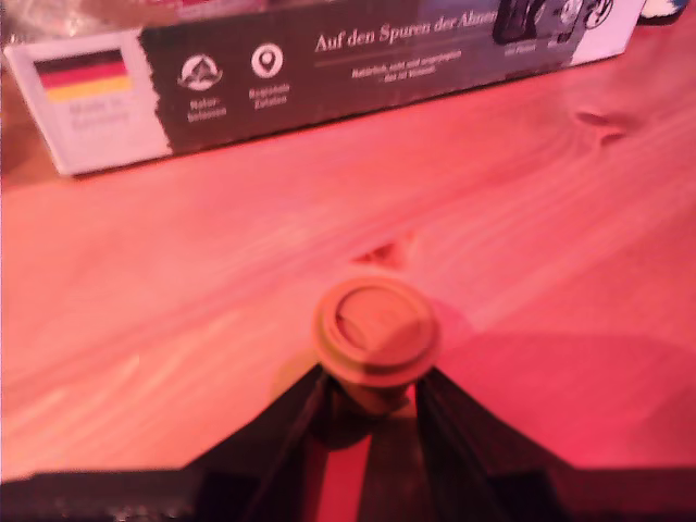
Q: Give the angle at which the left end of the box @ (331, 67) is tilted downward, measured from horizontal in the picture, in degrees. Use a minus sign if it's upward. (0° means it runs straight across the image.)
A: 9
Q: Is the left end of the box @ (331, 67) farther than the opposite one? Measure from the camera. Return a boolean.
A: False
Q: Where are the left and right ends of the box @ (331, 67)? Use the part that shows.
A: (28, 116) and (641, 17)
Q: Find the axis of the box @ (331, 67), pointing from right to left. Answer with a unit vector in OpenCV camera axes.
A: [-0.89, 0.29, -0.35]
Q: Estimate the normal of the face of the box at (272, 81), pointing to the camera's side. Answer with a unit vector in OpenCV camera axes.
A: [0.45, 0.69, -0.56]
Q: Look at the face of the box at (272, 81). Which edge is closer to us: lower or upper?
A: Upper.
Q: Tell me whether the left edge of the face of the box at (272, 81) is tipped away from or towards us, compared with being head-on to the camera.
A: Towards.
